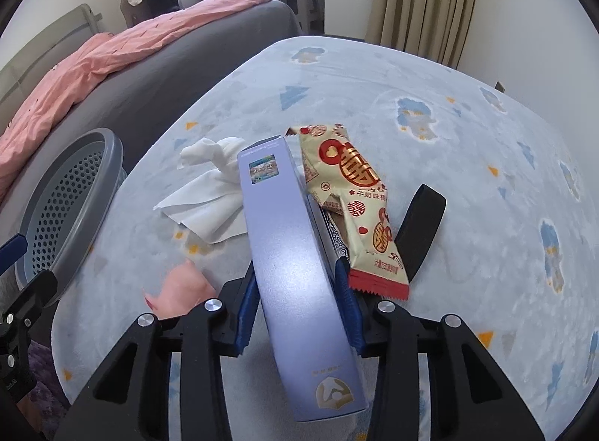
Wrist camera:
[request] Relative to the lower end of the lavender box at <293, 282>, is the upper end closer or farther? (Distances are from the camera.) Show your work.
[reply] Ends: upper <263, 139>; lower <330, 420>
Axis, lower to upper (right, down, forward): (-0.23, -0.84, 0.49)
Result: Farther
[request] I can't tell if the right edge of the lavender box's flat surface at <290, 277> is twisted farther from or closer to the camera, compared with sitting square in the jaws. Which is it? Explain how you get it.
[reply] Normal (right, down, forward): (-0.17, -0.46, -0.87)
Line between the fingertips: (1.00, 0.00, 0.00)
Result: Closer
